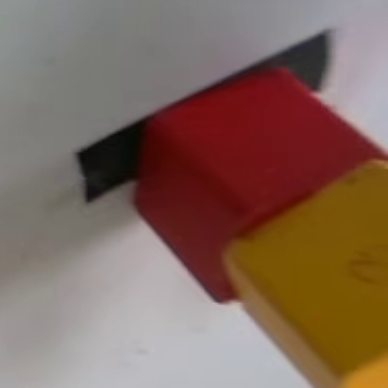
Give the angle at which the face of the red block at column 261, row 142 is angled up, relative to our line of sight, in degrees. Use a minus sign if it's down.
46
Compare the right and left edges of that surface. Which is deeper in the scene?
the right edge
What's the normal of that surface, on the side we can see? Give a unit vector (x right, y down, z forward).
(0.08, -0.67, -0.74)
